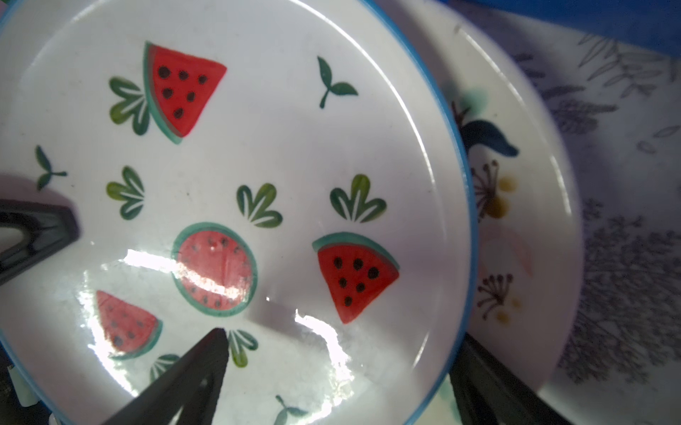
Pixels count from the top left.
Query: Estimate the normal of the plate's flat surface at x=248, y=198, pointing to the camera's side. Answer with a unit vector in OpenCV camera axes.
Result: x=-0.12, y=0.17, z=-0.98
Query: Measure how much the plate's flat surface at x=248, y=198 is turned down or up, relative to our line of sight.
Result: down by 8°
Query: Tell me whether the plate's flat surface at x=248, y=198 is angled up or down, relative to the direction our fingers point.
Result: up
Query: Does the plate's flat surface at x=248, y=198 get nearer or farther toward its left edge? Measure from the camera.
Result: farther
